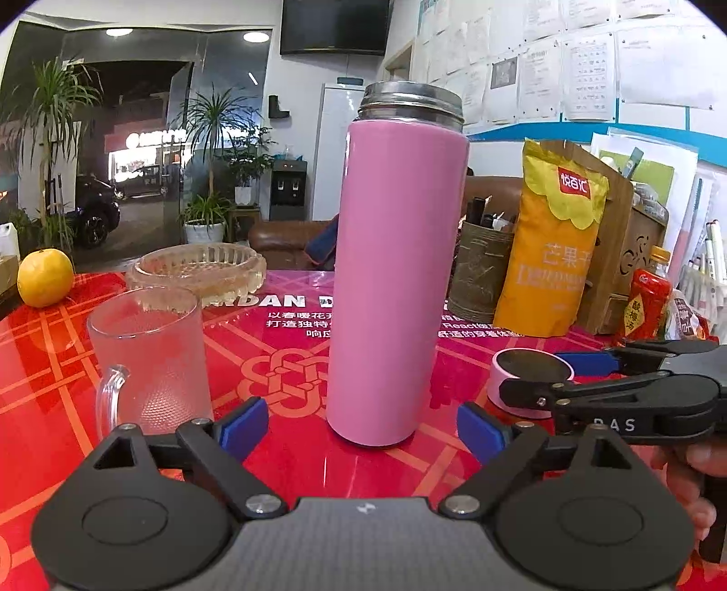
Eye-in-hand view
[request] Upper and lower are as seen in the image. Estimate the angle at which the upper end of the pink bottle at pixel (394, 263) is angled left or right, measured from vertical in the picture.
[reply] Right by 8 degrees
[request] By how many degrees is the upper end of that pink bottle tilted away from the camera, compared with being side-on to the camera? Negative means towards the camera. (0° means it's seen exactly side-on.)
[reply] -15
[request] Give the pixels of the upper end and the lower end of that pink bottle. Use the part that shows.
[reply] (417, 82) and (367, 445)
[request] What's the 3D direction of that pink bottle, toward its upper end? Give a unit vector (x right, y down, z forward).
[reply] [0.11, -0.95, -0.29]
